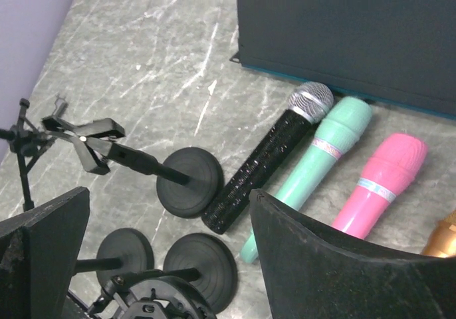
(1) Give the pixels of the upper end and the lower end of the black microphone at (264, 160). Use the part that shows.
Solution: (325, 86) and (208, 228)
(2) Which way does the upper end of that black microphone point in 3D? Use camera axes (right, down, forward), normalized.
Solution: x=0.62, y=-0.78, z=-0.08
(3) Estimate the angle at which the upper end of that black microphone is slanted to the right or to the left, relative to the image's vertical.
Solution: 39° right
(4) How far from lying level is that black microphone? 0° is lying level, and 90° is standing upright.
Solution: 3°
